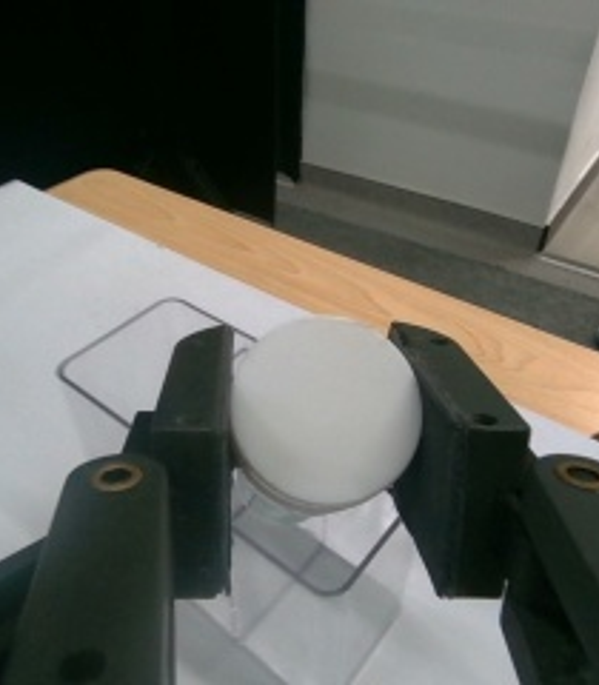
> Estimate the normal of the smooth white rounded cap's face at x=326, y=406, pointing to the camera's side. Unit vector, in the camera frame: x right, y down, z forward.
(0.05, -0.43, -0.90)
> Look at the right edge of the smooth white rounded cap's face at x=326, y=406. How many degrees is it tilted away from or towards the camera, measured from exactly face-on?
6 deg away from the camera
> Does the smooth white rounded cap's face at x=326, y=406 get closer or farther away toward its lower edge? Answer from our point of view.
Closer
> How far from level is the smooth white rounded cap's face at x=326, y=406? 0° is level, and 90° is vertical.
24 deg
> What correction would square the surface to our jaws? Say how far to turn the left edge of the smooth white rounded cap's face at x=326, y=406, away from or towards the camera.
Turn it 1 deg towards the camera
